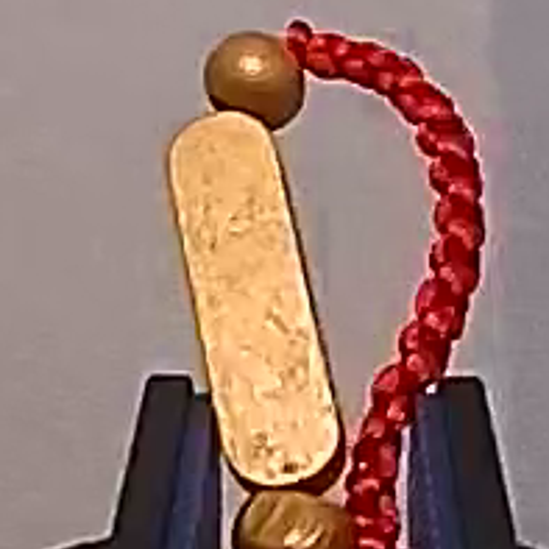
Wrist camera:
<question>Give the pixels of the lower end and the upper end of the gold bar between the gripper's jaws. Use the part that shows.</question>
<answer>(296, 490) and (208, 113)</answer>
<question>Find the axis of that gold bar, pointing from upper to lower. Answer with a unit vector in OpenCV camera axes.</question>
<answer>[0.21, 0.87, -0.44]</answer>
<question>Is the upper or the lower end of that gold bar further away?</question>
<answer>The upper end.</answer>
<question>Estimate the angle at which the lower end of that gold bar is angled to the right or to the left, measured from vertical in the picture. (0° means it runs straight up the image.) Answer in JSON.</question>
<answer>{"direction": "right", "degrees": 13}</answer>
